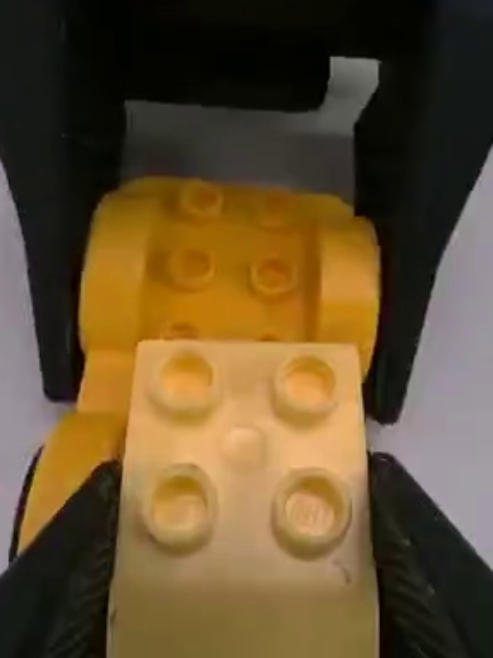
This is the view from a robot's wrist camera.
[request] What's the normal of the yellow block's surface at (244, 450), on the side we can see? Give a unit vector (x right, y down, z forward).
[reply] (0.00, -0.41, -0.91)
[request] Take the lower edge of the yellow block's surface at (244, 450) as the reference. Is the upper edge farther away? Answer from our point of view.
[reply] yes
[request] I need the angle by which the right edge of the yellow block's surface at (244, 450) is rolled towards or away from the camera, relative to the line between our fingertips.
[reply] 0°
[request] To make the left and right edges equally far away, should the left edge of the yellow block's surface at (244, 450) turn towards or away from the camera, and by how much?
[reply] 0°
